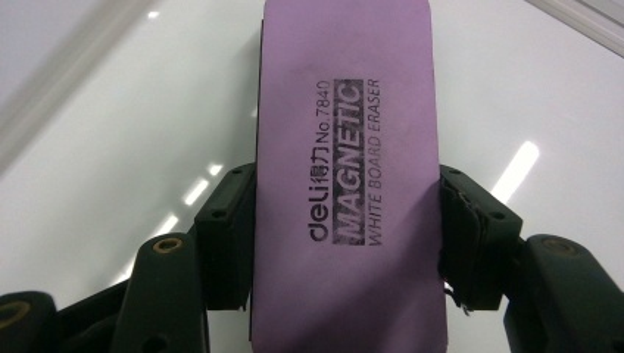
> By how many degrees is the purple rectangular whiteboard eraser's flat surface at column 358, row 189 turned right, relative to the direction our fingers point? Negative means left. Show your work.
Normal (right, down, forward): [-0.01, -0.18, -0.98]
Fingers: [0.00, -0.30, 0.95]
Result: -1
